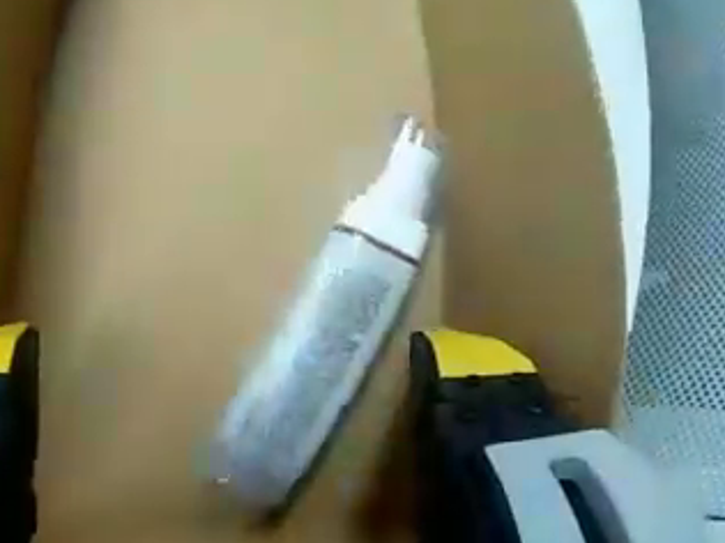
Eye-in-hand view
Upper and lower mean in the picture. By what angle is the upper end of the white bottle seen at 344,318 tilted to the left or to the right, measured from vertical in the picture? 26° to the right
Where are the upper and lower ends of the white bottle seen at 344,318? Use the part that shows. 426,123 and 240,500
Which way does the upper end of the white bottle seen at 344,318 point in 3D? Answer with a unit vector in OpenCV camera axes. [0.40, -0.90, 0.17]
